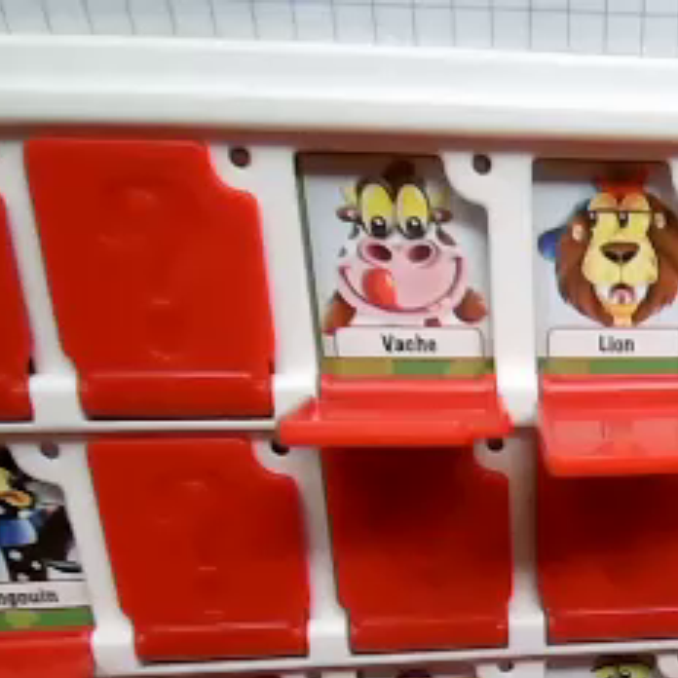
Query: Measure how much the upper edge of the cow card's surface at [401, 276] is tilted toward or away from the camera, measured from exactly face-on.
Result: toward by 6°
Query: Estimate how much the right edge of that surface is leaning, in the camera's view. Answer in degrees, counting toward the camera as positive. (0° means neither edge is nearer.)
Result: 3
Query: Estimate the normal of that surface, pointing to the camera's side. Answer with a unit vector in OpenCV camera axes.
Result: (-0.11, 0.16, -0.98)
